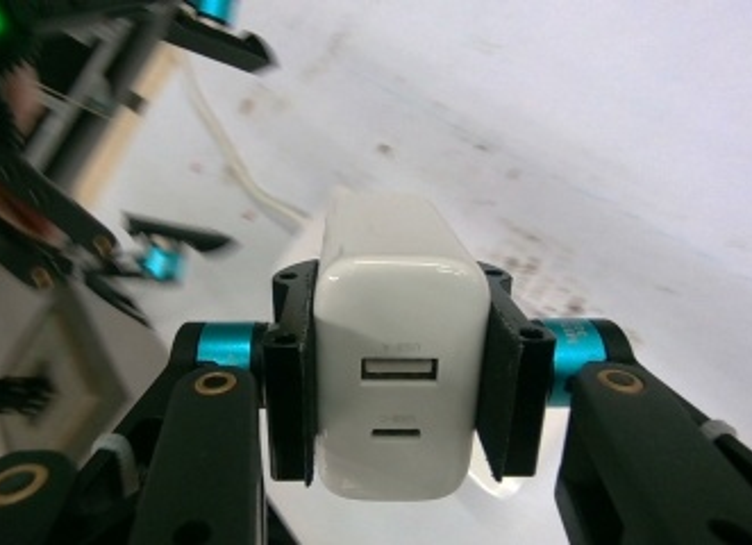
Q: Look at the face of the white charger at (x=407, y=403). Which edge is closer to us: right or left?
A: Left.
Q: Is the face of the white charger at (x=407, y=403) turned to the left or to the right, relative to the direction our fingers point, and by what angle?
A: 0 deg.
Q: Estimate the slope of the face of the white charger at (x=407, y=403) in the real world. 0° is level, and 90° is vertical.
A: 44 deg.
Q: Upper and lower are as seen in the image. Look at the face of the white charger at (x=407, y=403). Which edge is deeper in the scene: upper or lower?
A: Lower.
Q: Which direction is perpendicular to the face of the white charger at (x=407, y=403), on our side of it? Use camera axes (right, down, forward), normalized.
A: [0.09, 0.30, -0.95]
